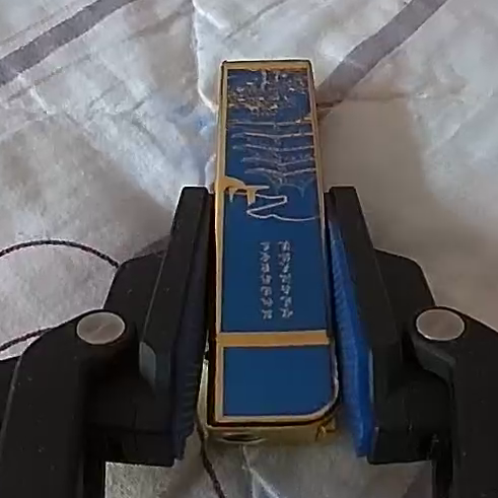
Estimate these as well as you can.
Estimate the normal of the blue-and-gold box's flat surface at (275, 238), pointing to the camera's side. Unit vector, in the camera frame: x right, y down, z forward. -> [-0.02, -0.56, -0.83]
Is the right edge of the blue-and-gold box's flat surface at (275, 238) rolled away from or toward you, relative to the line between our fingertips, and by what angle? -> toward by 1 degree
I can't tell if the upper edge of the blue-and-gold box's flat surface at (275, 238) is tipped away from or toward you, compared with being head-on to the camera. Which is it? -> away
